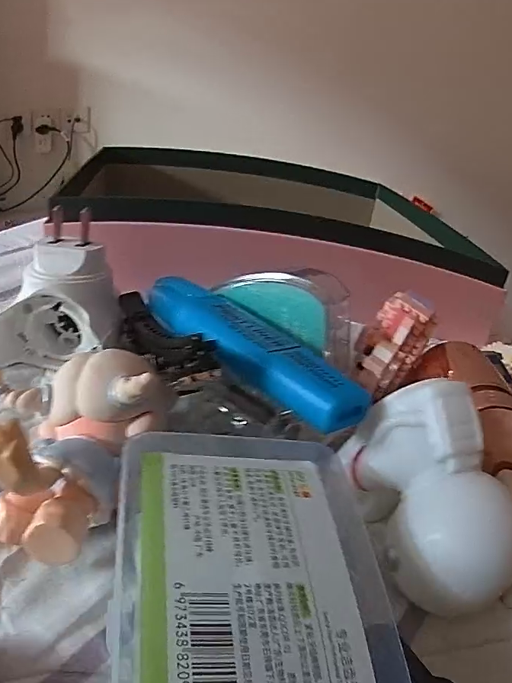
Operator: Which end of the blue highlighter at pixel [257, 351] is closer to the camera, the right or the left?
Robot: The right end
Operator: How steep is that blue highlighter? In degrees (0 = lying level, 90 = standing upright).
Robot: 2°
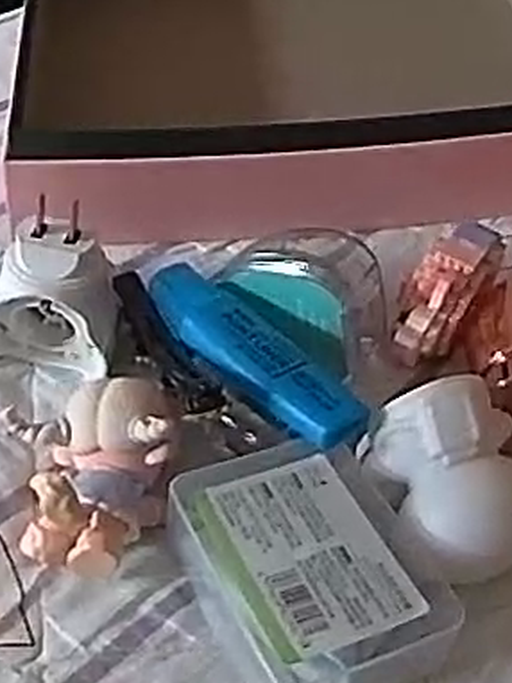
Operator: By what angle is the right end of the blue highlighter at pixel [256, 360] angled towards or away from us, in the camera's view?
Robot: Towards us by 34°
